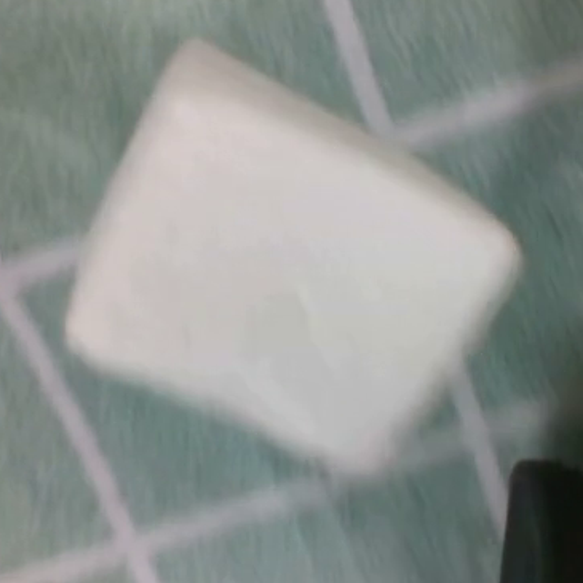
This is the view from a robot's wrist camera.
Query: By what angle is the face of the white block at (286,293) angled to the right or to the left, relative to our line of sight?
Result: 0 degrees
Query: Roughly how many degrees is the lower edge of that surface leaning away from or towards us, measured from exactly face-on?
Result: 11 degrees away
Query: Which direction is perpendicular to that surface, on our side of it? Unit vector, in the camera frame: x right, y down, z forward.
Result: (0.01, 0.19, -0.98)
